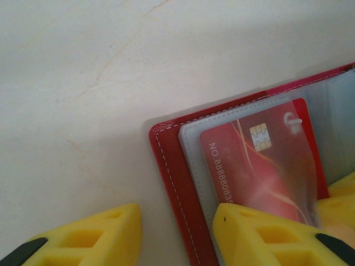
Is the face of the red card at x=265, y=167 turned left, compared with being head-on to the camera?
No

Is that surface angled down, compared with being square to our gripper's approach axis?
No

